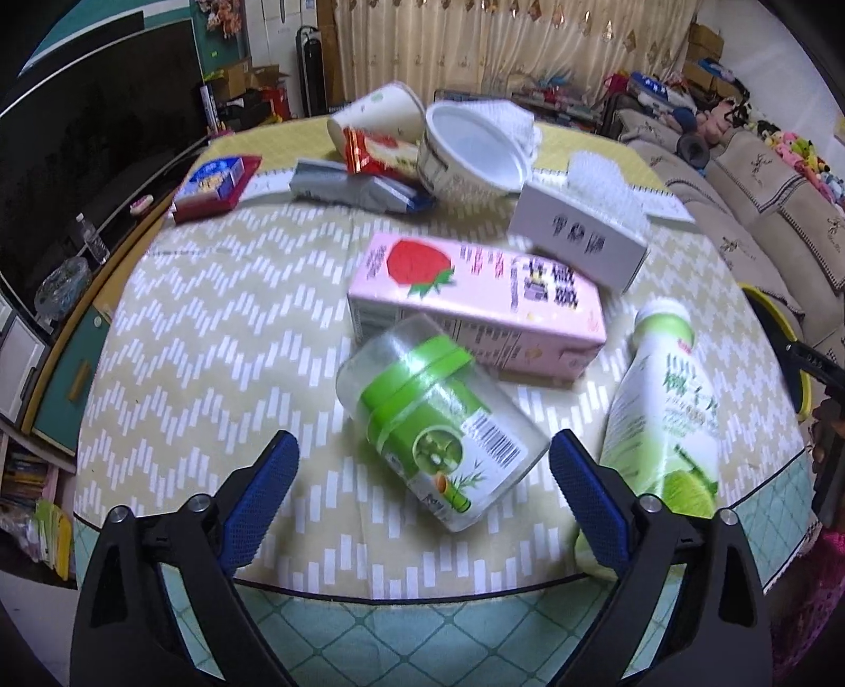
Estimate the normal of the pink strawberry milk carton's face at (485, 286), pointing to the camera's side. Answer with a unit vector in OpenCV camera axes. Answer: [0.06, -0.53, -0.85]
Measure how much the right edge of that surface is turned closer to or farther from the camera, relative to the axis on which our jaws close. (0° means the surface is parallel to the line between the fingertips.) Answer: Farther by 2°
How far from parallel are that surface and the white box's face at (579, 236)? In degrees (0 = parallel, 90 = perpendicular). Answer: 69°
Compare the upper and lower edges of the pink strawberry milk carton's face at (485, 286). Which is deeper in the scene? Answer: Upper
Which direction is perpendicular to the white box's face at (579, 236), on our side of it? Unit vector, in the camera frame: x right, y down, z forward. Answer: [-0.55, 0.41, -0.72]
